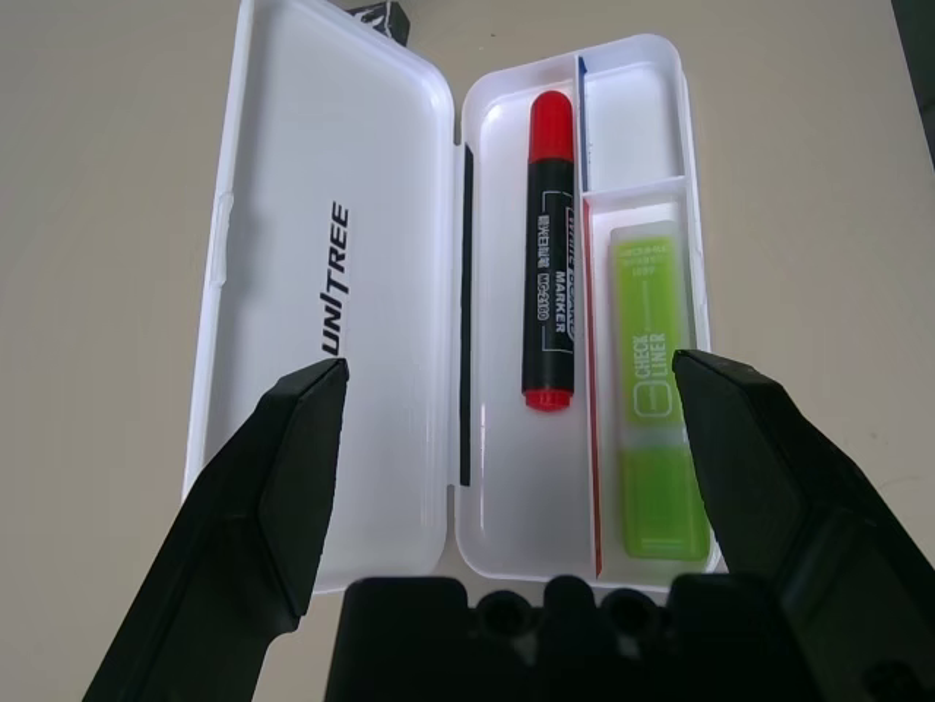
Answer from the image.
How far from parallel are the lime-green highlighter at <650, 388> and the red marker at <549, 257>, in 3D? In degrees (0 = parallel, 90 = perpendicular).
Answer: 0 deg
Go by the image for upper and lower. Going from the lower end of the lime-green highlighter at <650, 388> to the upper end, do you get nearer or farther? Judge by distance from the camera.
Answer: farther
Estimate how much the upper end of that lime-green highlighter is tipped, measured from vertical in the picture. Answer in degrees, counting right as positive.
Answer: -2
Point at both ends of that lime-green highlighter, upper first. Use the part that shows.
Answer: <643, 224> and <657, 558>
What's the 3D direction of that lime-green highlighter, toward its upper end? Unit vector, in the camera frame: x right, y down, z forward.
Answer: [0.03, -0.97, 0.24]
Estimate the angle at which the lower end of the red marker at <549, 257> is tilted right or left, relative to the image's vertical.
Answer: 0 deg
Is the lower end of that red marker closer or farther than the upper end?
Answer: closer
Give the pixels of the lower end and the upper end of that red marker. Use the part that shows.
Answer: <548, 411> and <550, 91>
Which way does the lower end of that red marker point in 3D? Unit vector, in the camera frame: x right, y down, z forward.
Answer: [-0.04, 0.97, -0.24]
